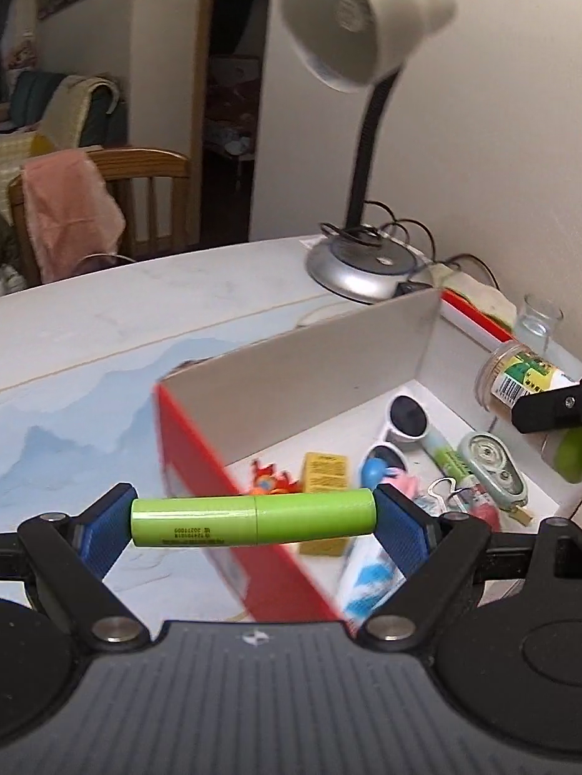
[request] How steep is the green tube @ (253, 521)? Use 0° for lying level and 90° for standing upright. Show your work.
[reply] Ends: left (130, 523); right (376, 512)
Axis, right to left (right, down, forward): x=-0.99, y=0.04, z=-0.10
Up: x=0.13, y=-0.74, z=-0.66
Result: 5°
